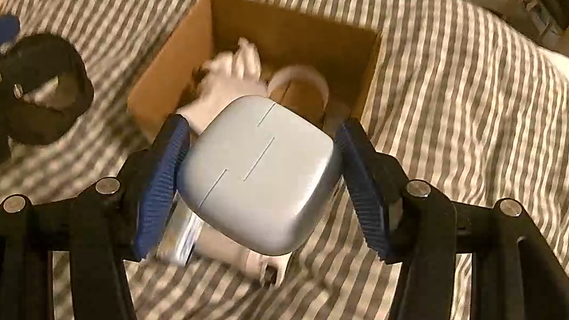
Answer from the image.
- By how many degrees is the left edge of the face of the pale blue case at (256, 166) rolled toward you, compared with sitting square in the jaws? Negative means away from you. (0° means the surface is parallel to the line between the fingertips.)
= 8
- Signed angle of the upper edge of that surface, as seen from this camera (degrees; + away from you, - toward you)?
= 19
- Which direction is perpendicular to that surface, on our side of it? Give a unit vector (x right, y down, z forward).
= [0.20, -0.35, -0.92]
